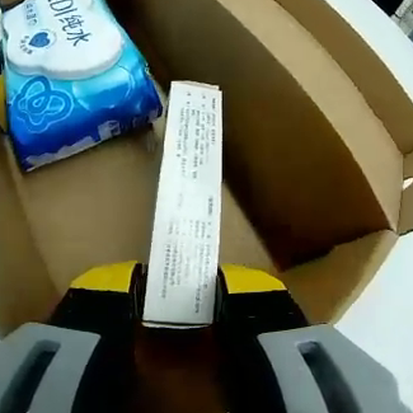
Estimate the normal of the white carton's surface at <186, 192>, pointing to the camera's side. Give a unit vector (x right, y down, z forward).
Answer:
x=0.25, y=-0.26, z=-0.93
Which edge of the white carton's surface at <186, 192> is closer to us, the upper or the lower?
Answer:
The lower edge
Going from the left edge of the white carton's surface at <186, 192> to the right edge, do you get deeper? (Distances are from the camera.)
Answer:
Yes
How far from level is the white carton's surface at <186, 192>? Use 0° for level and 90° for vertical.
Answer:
3 degrees
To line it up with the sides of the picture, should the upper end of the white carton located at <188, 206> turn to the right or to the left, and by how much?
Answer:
Turn it to the left by 5 degrees
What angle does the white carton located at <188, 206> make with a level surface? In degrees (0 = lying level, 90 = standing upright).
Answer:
1 degree
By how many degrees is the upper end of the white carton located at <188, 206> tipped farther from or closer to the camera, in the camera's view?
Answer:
Farther from the camera by 20 degrees
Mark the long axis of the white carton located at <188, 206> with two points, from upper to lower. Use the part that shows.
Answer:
<197, 83> and <174, 328>
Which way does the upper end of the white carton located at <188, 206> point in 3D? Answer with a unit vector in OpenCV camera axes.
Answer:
x=0.06, y=-0.96, z=0.27
